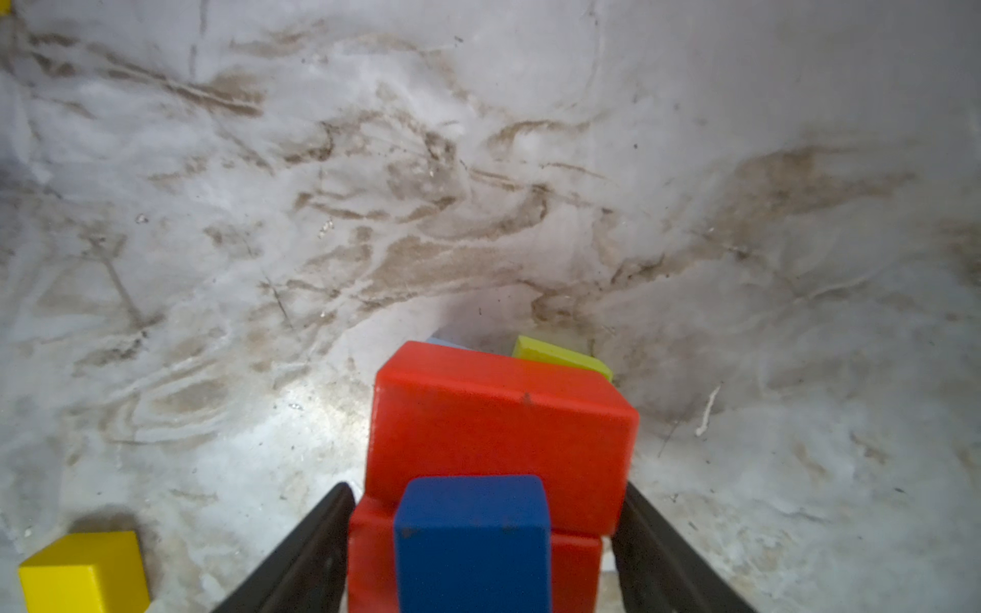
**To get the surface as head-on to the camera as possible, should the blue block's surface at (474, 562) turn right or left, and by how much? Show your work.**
Normal (right, down, forward): (0.00, 0.08, -1.00)
Result: Turn it right by 3 degrees.

